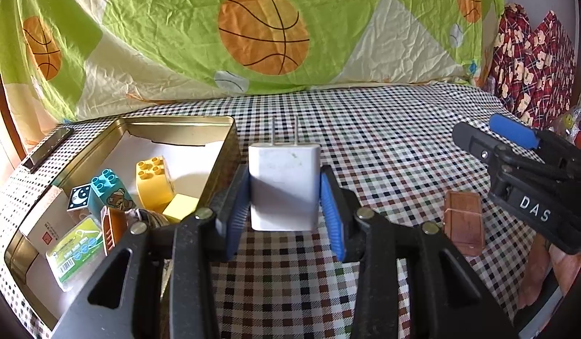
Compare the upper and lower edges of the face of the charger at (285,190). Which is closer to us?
upper
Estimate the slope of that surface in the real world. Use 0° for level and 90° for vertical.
63 degrees
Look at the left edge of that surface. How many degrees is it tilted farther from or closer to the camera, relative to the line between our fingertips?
3 degrees farther
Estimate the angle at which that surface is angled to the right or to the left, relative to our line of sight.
2 degrees left
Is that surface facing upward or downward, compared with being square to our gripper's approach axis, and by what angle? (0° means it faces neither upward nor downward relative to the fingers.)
14 degrees up
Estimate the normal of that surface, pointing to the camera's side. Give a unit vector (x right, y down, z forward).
[-0.01, 0.26, -0.96]
